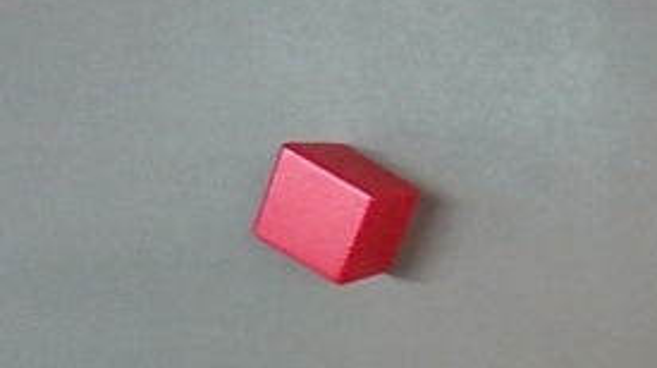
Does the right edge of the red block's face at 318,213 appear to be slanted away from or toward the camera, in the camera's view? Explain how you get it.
Normal (right, down, forward): (-0.50, 0.06, -0.87)
Result: Toward the camera
